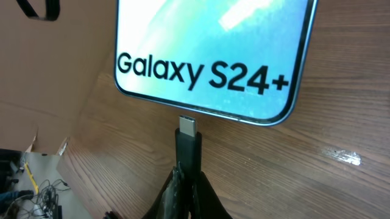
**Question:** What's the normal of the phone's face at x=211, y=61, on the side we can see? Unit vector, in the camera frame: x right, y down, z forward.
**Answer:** [-0.38, 0.12, -0.92]

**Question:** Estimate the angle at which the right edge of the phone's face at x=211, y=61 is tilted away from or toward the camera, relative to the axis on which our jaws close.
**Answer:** toward by 22°

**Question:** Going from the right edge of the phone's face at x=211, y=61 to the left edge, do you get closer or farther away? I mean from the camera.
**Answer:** farther away

